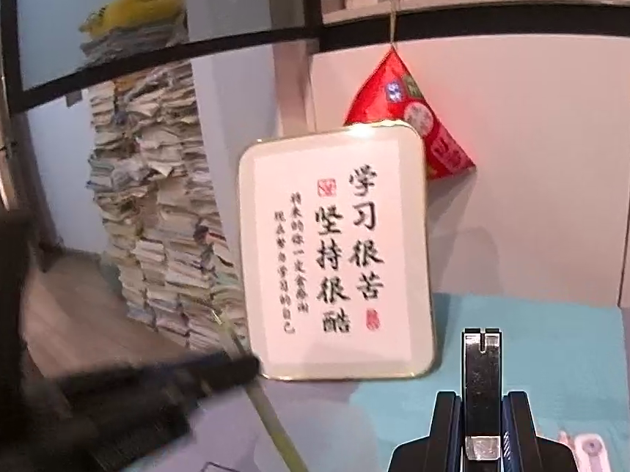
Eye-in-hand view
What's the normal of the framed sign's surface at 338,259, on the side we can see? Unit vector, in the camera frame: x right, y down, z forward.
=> [-0.33, -0.02, -0.94]
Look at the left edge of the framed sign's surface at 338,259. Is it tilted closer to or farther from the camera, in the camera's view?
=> Farther.
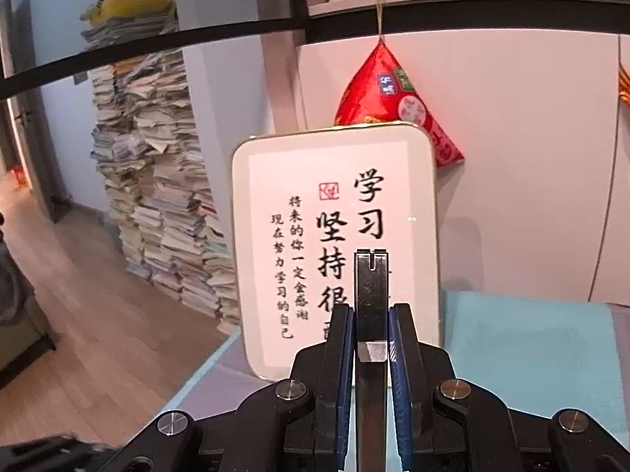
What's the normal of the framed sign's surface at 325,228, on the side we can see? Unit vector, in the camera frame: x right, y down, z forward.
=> [-0.28, 0.07, -0.96]
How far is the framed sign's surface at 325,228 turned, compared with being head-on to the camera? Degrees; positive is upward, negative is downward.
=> -3
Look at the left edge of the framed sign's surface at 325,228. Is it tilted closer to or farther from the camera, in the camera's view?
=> Farther.
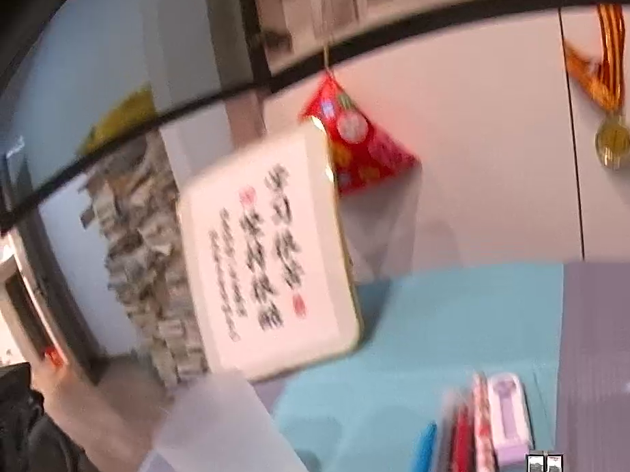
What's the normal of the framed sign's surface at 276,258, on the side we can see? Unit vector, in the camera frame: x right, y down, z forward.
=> [-0.41, -0.09, -0.91]
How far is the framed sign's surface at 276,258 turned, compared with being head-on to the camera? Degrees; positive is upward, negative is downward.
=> 2
